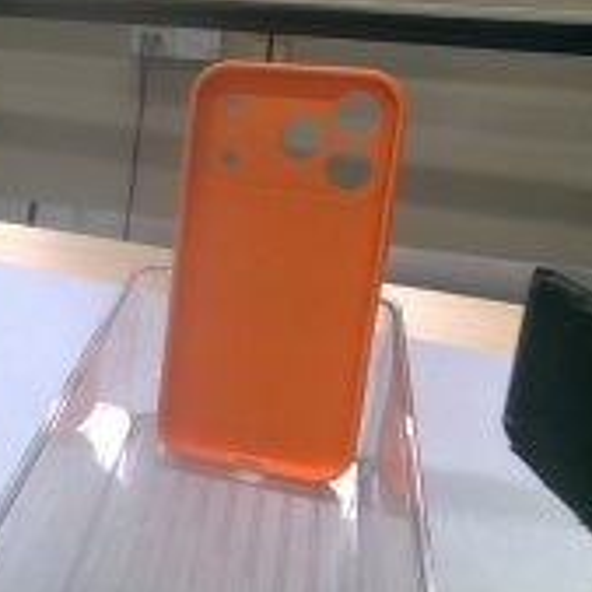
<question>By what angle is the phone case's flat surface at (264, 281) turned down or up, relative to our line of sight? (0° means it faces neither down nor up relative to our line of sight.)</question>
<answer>Down by 10°.</answer>
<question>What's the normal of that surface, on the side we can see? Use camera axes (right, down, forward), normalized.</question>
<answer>x=0.01, y=0.19, z=-0.98</answer>
